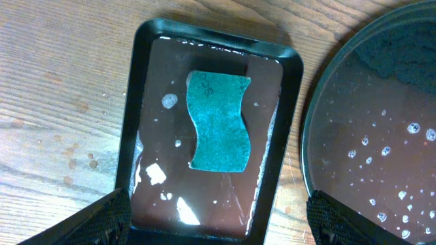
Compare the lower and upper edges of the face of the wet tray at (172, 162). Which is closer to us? upper
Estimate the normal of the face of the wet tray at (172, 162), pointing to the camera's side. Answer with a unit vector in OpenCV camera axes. (0.09, 0.13, -0.99)
